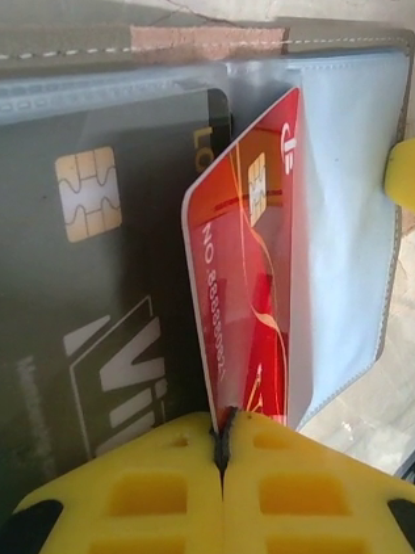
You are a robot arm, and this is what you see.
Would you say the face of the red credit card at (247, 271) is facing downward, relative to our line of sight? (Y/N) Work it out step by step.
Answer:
Normal (right, down, forward): [0.86, 0.16, -0.48]
Result: Y
